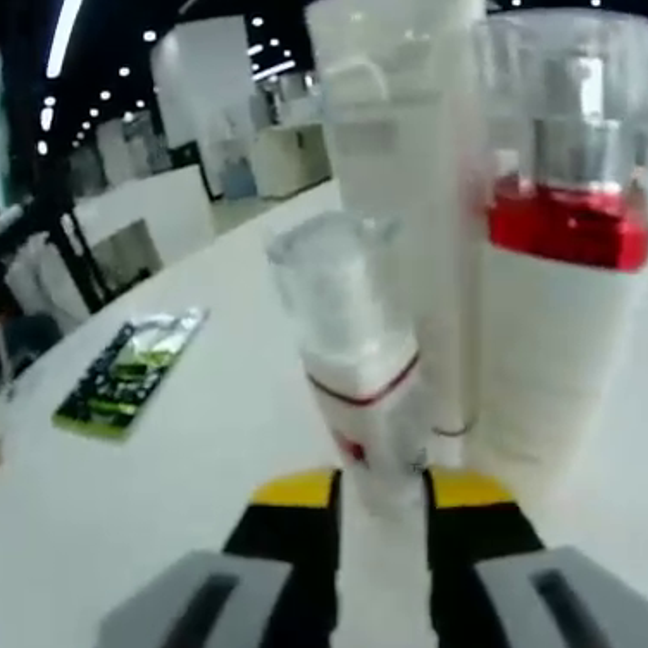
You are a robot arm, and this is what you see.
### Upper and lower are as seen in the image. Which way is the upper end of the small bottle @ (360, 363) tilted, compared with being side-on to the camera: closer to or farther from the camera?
closer to the camera

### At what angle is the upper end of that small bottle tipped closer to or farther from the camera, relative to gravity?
farther from the camera by 10°

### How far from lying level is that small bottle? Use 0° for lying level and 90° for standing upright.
80°

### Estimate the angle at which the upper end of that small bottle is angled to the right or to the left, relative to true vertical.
0°

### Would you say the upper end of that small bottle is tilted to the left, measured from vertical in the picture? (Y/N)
Y

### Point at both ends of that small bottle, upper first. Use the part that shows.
(321, 214) and (403, 510)

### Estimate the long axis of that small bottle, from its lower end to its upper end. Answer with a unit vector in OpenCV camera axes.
x=-0.26, y=-0.87, z=-0.41

